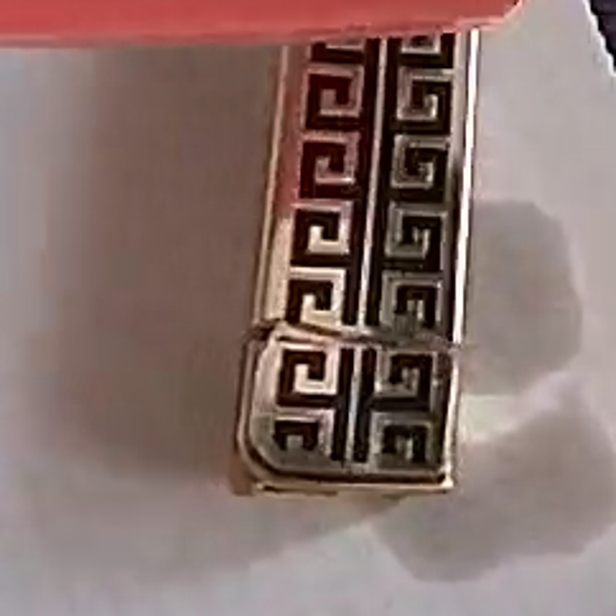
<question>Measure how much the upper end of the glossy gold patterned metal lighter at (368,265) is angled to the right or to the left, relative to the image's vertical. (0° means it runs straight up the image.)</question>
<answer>6 degrees to the right.</answer>
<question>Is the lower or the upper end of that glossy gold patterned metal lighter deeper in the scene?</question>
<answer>The upper end.</answer>
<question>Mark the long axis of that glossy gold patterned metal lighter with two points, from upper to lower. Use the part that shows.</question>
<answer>(391,31) and (339,496)</answer>
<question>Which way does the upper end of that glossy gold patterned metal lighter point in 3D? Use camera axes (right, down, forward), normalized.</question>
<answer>(0.10, -0.99, 0.12)</answer>
